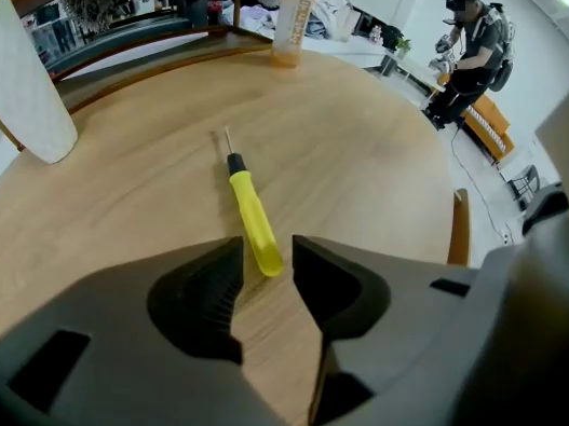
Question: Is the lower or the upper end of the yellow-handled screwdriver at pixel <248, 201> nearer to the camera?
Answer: lower

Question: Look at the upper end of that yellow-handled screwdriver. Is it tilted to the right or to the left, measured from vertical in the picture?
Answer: left

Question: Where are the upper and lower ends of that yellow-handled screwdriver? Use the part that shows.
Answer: <225, 130> and <275, 276>

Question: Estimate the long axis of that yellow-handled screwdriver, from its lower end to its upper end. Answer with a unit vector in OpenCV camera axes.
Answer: (-0.39, -0.90, 0.20)

